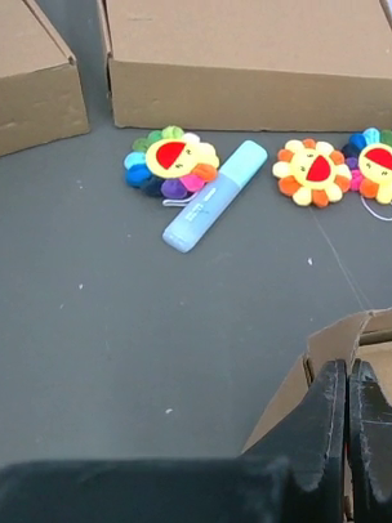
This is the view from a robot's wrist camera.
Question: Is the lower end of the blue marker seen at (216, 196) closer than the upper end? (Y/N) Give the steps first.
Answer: Ends: lower (172, 247); upper (260, 146)
Axis, upper to lower (right, down, forward): [-0.57, 0.71, -0.40]
Result: Y

